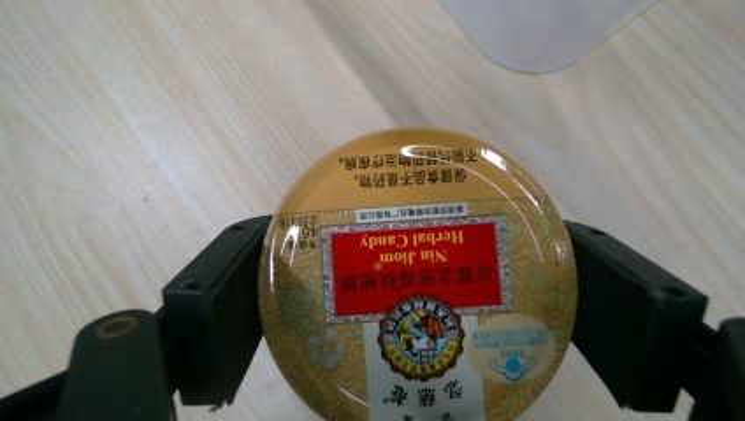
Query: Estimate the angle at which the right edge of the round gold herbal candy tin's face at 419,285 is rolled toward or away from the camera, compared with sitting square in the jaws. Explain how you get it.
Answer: Normal (right, down, forward): x=0.00, y=-0.07, z=-1.00
Line between the fingertips: x=1.00, y=0.01, z=0.01
Result: toward by 1 degree
